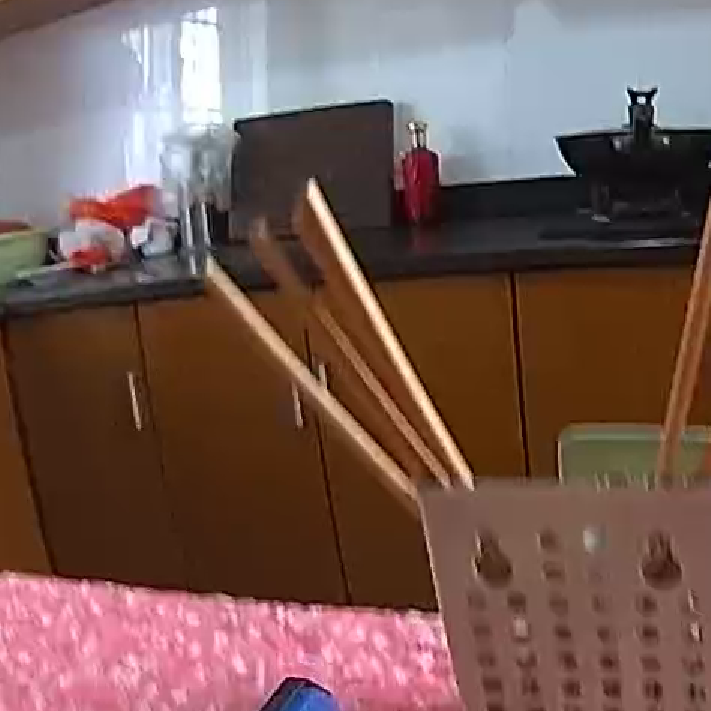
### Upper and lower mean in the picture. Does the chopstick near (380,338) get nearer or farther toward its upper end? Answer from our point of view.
nearer

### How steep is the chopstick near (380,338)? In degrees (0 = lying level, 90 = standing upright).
64°

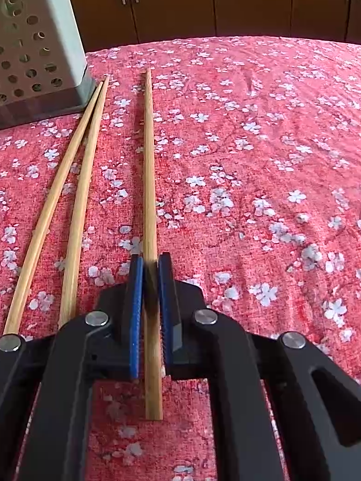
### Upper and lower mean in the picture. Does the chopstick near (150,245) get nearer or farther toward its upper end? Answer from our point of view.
farther

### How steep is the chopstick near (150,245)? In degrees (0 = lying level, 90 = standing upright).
0°

